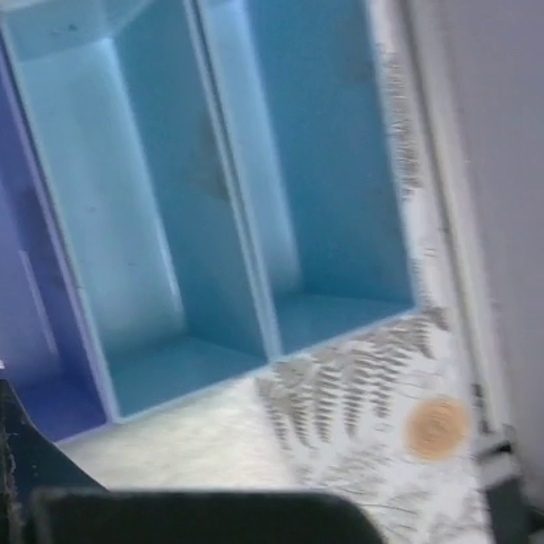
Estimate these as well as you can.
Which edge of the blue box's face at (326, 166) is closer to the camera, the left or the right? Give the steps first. Normal (right, down, forward): x=-0.77, y=0.28, z=-0.57
Result: The right edge.
